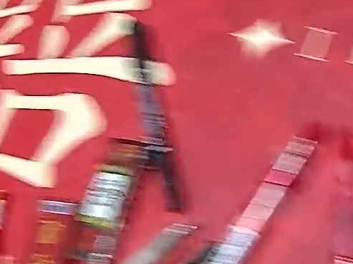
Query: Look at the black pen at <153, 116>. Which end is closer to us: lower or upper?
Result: the lower end
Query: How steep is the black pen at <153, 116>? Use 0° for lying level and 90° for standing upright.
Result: 1 deg
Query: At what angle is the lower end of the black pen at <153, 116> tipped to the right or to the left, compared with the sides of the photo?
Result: to the right by 12 deg
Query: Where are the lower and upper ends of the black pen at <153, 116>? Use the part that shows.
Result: <176, 212> and <133, 19>
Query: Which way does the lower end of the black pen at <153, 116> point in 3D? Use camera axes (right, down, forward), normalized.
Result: (0.20, 0.76, -0.62)
